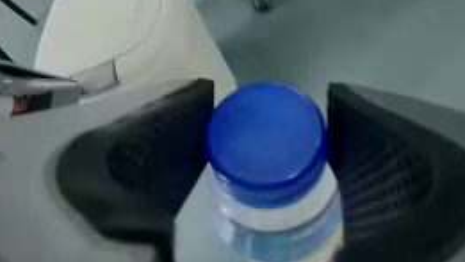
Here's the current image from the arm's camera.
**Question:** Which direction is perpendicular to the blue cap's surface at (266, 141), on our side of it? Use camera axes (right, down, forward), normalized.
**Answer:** (-0.22, -0.22, -0.95)

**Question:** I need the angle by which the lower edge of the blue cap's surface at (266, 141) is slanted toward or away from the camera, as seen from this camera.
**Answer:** 10 deg toward.

